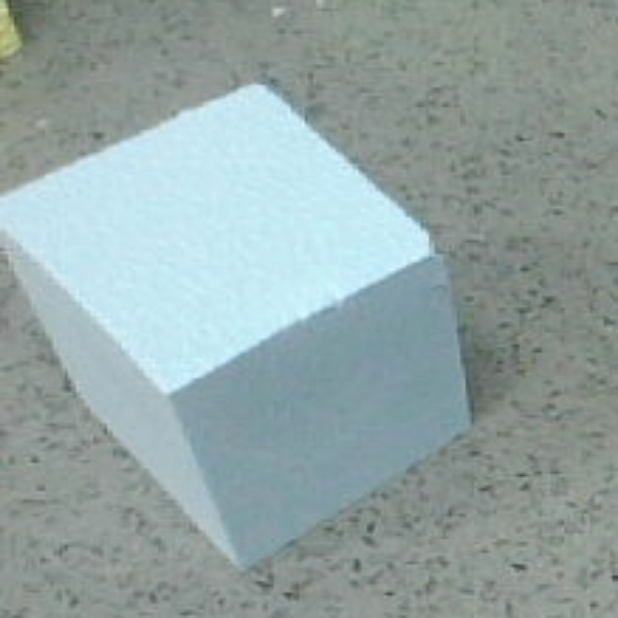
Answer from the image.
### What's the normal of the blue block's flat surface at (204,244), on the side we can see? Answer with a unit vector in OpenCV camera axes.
(-0.16, -0.66, -0.73)

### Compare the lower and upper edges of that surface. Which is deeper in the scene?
the upper edge

